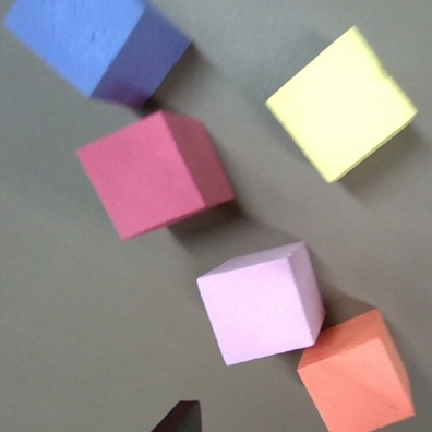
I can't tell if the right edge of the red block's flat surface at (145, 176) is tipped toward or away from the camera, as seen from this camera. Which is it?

Toward.

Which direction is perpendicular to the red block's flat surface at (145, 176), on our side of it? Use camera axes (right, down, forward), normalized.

(-0.34, 0.11, -0.94)

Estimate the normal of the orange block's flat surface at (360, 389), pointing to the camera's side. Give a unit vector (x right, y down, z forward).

(-0.32, 0.12, -0.94)

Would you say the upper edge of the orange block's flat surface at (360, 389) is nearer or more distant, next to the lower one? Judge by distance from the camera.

Nearer.

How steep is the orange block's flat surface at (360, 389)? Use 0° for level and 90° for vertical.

1 degree.

